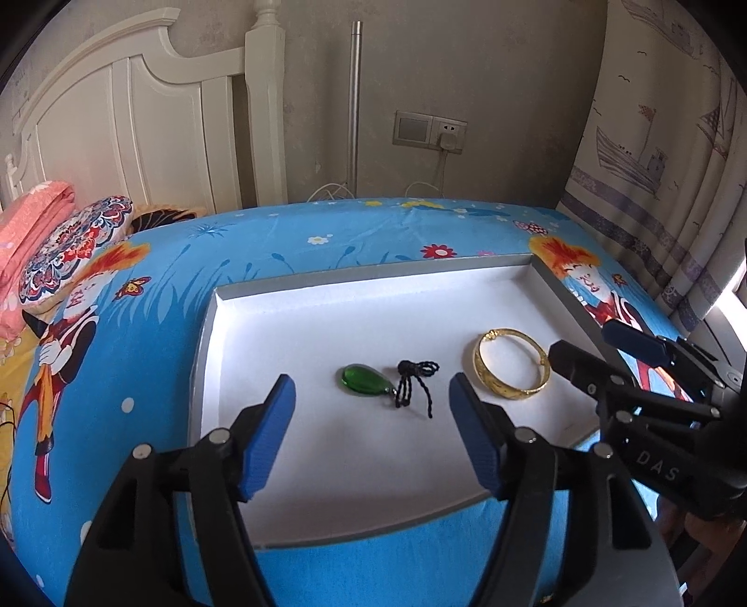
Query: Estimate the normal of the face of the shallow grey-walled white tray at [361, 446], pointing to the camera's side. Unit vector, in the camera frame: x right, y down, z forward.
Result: x=0.08, y=-0.69, z=-0.72
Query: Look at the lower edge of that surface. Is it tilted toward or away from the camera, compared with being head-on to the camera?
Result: toward
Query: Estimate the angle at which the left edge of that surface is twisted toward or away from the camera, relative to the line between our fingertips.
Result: toward by 4°
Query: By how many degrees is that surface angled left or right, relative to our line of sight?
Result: right by 3°
